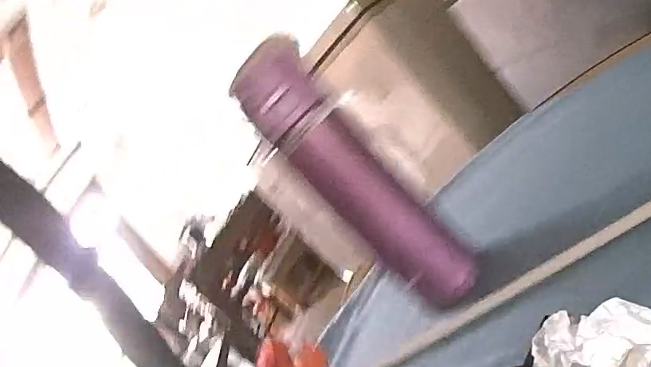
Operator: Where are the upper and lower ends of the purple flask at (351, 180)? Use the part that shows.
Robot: (248, 57) and (467, 294)
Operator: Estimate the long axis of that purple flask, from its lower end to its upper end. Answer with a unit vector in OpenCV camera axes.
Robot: x=-0.71, y=-0.69, z=-0.11
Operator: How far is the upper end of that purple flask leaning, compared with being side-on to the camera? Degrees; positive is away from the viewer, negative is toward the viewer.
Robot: -9
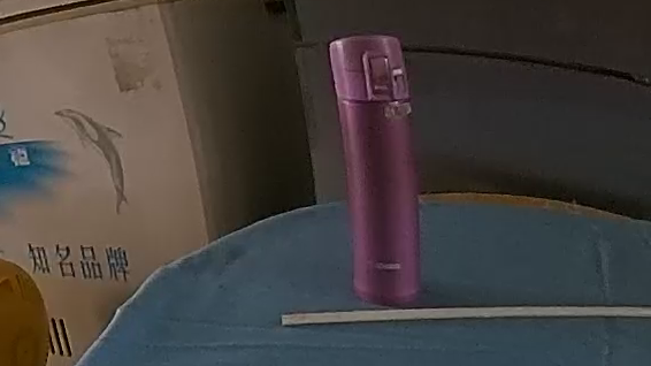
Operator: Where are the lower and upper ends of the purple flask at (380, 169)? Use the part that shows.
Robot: (385, 305) and (362, 35)
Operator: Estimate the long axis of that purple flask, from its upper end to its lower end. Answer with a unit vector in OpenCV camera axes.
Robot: x=0.06, y=0.95, z=0.31
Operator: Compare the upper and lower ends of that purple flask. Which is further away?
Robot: Lower
